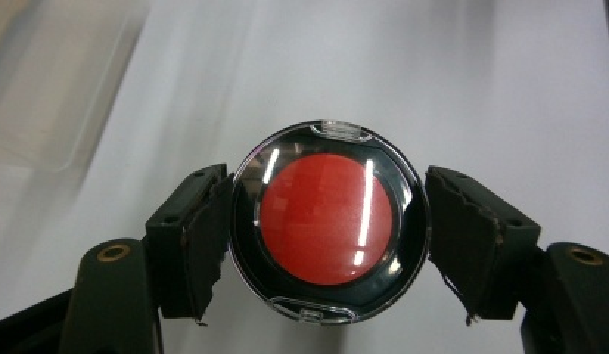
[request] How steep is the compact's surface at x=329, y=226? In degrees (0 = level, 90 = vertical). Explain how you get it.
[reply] Normal (right, down, forward): x=0.04, y=-0.30, z=-0.95
Up: x=0.00, y=-0.31, z=-0.95
Result: 2 degrees
